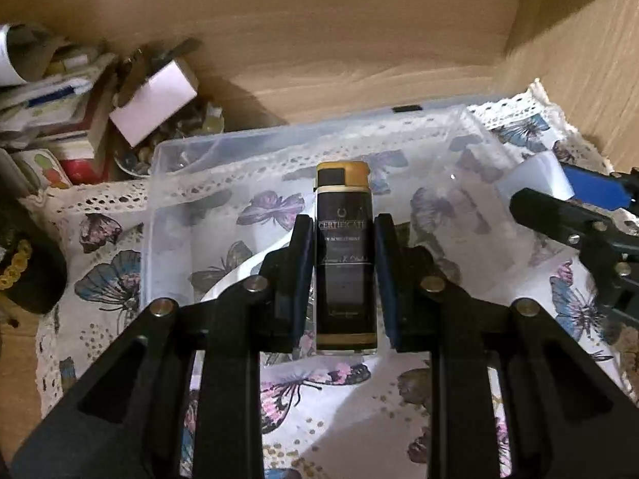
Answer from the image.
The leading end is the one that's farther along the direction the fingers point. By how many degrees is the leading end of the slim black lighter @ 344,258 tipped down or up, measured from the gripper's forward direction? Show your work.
Ends: upper 343,161; lower 344,354
Axis, lower to upper (right, down, forward): x=0.03, y=-0.96, z=0.26
Fingers: x=0.06, y=-0.54, z=0.84
Result: 42 deg up.

